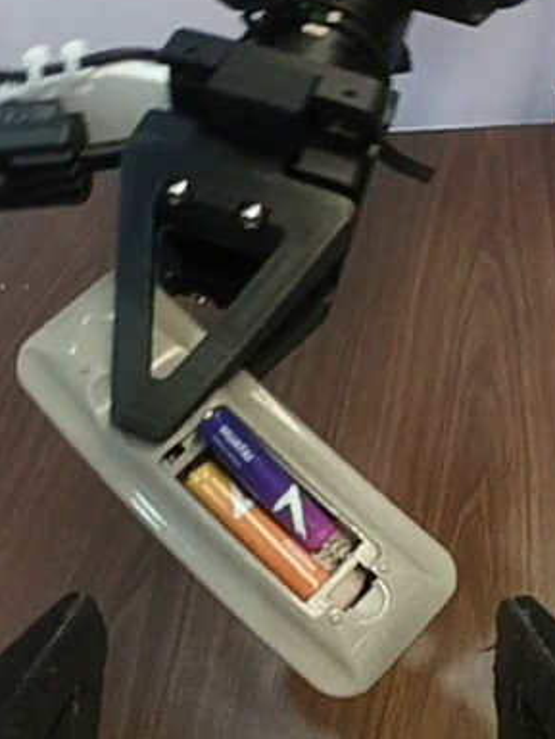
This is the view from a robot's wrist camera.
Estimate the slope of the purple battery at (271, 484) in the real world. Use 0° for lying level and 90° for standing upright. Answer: 35°.
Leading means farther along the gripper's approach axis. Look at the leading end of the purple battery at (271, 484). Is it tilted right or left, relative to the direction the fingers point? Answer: Left.
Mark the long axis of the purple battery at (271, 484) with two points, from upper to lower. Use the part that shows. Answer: (209, 415) and (335, 552)
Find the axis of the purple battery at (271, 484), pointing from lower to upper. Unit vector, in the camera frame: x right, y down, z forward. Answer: x=-0.67, y=-0.74, z=0.10
